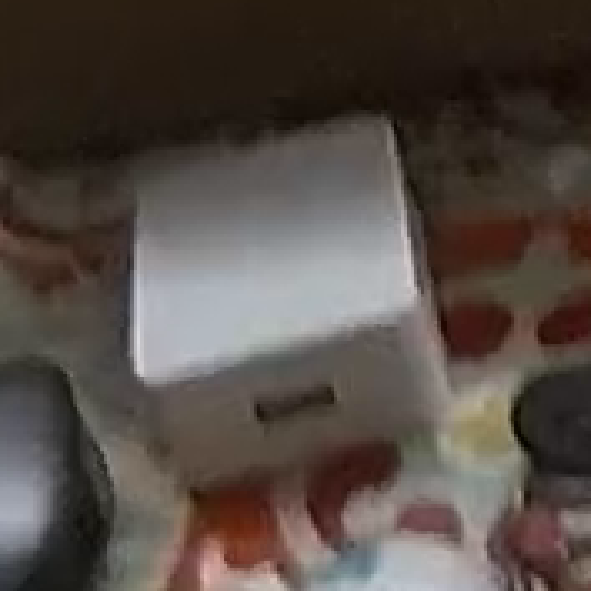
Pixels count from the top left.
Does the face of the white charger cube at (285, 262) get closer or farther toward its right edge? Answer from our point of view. closer
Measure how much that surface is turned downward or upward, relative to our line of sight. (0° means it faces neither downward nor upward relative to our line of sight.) up by 53°
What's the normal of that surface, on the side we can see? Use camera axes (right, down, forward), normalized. x=-0.28, y=-0.76, z=-0.59
